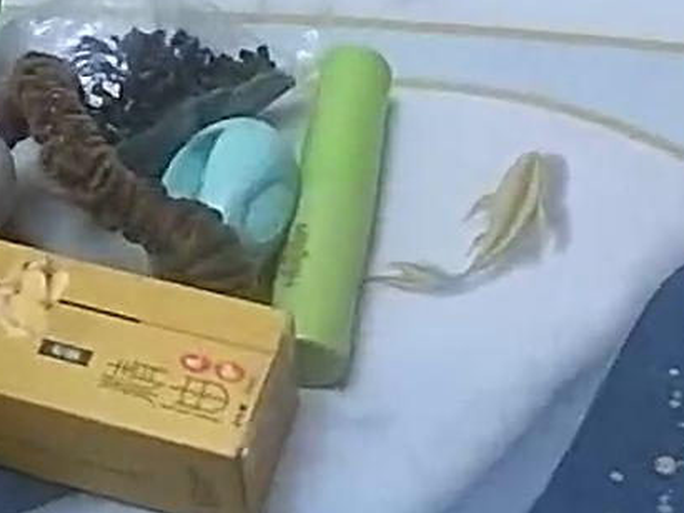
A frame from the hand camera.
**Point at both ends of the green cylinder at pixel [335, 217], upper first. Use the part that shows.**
[361, 46] and [309, 389]

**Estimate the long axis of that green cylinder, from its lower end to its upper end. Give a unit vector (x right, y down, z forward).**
x=0.11, y=-0.79, z=0.60

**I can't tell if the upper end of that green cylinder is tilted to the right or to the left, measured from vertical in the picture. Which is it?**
Right.

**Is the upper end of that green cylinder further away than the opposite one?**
Yes.

